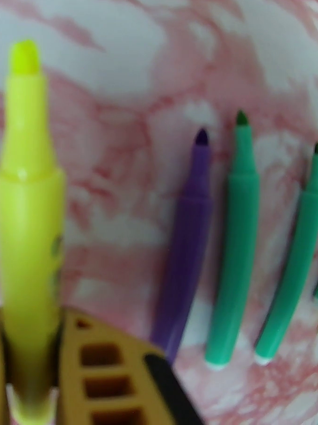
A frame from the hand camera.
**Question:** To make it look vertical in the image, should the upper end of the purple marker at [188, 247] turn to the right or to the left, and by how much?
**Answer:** Turn it 11° left.

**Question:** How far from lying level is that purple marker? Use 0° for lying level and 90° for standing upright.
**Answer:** 3°.

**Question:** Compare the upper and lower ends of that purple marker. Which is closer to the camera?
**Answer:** Upper.

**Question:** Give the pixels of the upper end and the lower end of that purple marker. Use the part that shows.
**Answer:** [201, 128] and [157, 361]

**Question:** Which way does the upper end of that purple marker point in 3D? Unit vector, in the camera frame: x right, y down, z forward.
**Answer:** (0.13, -0.99, -0.10)

